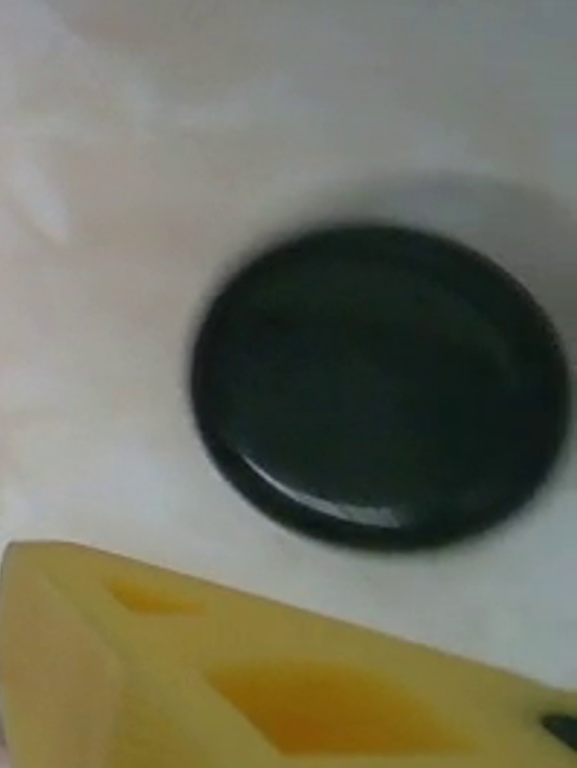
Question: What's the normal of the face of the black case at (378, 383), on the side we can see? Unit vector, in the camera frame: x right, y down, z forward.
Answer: [-0.15, -0.09, -0.98]

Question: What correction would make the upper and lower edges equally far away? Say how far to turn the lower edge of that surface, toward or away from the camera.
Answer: Turn it 5 degrees away from the camera.

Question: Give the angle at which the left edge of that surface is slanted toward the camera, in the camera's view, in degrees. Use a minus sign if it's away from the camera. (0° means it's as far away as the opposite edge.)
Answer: -5

